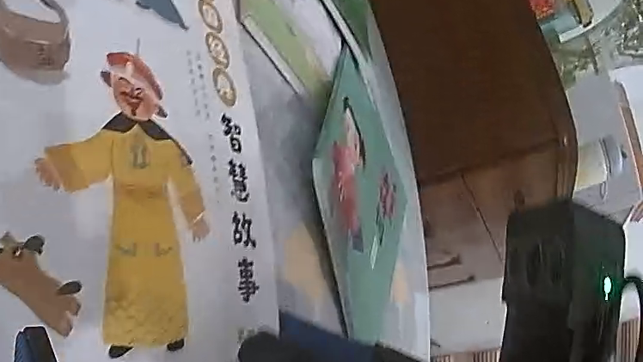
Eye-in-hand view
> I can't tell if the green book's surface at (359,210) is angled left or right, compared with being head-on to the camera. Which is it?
right
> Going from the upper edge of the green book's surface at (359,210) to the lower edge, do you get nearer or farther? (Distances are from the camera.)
nearer
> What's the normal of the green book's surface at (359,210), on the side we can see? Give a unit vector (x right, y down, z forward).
[0.93, -0.15, -0.32]
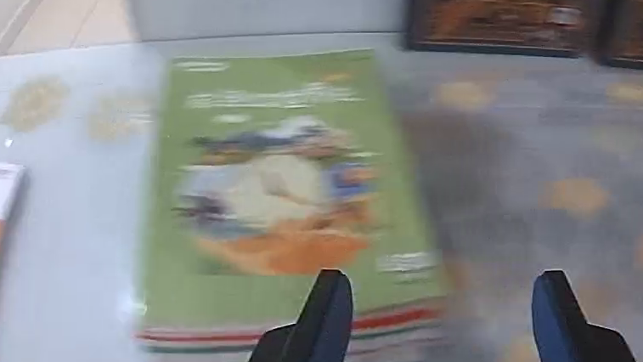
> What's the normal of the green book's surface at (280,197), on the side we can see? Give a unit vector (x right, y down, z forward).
[-0.01, -0.63, -0.77]
